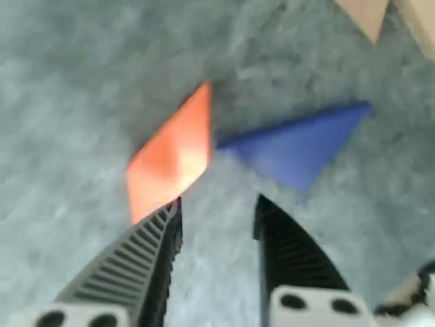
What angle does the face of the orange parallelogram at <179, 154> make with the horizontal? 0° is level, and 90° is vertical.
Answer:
3°
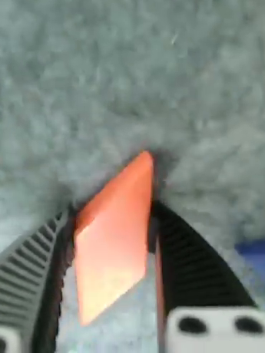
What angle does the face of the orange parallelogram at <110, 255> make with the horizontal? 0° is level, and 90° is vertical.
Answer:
6°
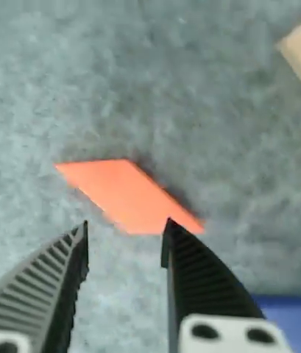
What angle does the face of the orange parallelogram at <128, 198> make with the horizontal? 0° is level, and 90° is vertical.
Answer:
4°
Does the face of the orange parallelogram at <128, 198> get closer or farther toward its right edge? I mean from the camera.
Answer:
closer
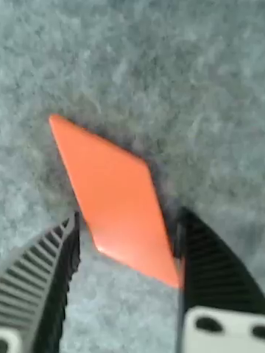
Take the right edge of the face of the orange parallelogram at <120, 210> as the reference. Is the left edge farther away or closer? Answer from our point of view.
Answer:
farther away
